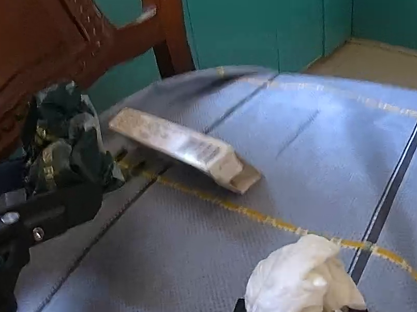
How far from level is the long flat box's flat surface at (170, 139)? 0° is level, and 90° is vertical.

7 degrees.

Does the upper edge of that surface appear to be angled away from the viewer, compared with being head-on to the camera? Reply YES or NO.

YES

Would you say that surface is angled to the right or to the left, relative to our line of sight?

Left.

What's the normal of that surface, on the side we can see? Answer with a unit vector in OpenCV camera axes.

[-0.33, -0.72, -0.61]

